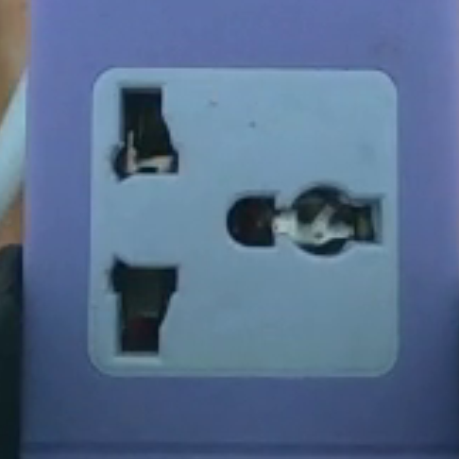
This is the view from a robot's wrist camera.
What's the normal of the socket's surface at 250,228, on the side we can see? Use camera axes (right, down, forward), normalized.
[-0.02, 0.10, -0.99]
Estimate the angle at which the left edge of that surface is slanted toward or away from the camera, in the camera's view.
0°
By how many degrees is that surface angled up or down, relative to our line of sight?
6° down
